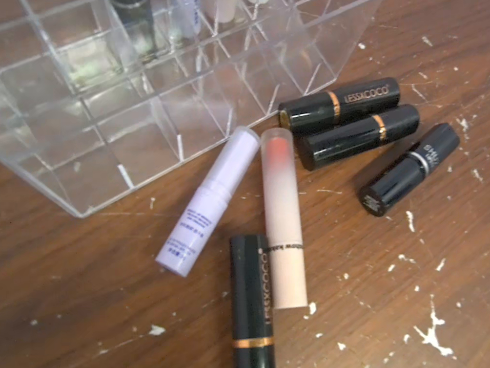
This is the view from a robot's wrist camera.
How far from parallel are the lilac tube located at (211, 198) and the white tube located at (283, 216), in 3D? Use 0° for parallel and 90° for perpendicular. 30°
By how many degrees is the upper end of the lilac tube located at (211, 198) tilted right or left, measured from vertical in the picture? 29° right
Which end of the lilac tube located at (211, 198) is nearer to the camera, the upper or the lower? lower
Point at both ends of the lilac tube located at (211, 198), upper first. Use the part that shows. (250, 129) and (170, 270)
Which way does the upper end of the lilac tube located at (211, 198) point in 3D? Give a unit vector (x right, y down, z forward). [0.45, -0.80, 0.39]
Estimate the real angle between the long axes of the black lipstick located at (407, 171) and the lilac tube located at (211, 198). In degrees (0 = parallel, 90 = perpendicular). 25°
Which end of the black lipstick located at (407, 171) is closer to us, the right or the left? left
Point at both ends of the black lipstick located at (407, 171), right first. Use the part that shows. (453, 130) and (365, 209)
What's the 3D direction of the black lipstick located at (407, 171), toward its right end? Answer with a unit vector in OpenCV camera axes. [0.79, -0.55, 0.27]
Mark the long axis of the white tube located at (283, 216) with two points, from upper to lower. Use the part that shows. (275, 128) and (291, 307)
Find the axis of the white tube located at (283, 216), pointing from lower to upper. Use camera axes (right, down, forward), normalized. [-0.06, -0.93, 0.36]
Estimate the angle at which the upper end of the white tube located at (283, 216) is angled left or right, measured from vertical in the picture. 5° left
